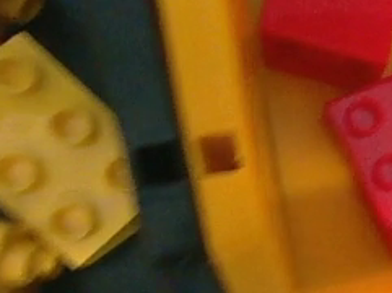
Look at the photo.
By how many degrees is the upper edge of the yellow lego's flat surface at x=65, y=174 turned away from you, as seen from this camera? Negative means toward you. 3
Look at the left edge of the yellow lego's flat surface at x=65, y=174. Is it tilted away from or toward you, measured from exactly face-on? Away.
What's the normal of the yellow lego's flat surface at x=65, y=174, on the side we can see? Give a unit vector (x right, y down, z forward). (-0.13, -0.10, -0.99)
